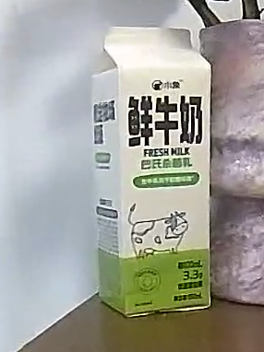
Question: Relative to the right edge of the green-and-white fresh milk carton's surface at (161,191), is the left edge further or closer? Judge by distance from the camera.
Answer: closer

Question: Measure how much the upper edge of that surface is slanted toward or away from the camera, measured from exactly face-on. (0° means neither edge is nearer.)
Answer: toward the camera by 4 deg

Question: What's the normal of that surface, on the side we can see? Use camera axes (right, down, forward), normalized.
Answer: x=0.31, y=0.03, z=-0.95

